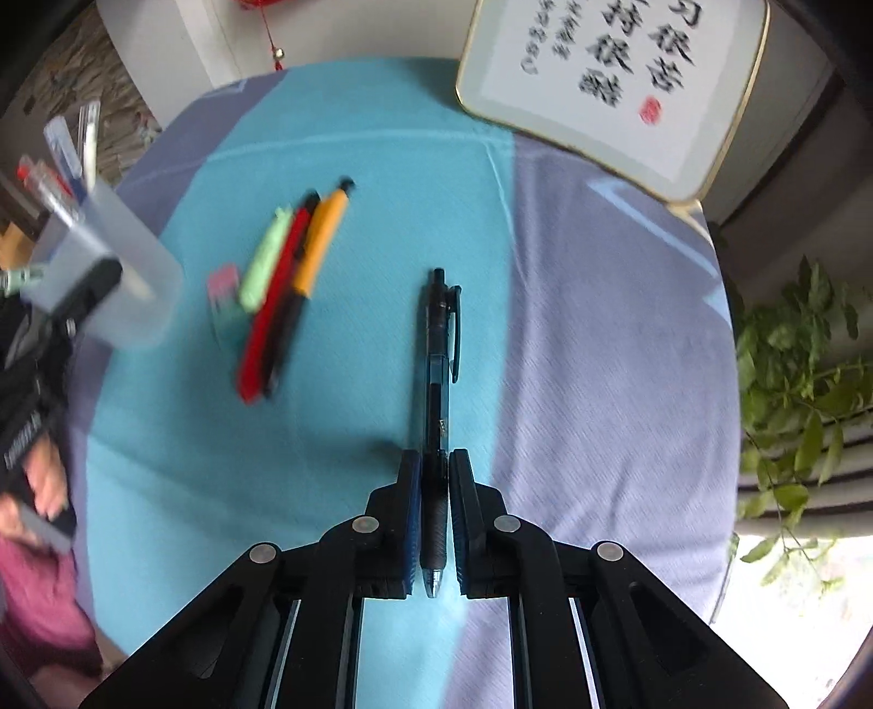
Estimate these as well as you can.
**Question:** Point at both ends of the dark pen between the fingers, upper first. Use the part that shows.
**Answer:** [443, 269] and [430, 597]

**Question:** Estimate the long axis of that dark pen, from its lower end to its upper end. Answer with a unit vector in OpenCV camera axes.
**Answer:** x=0.04, y=-0.91, z=0.42

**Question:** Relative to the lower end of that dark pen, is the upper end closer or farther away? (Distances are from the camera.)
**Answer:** farther away

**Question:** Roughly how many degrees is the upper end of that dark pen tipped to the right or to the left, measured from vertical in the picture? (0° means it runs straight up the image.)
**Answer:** 2 degrees right

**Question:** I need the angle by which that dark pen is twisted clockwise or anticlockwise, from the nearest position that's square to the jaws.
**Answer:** 3 degrees clockwise

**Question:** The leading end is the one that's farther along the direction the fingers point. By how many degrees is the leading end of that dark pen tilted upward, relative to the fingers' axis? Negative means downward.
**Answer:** 54

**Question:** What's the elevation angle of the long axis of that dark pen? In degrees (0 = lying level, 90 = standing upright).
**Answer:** 6 degrees

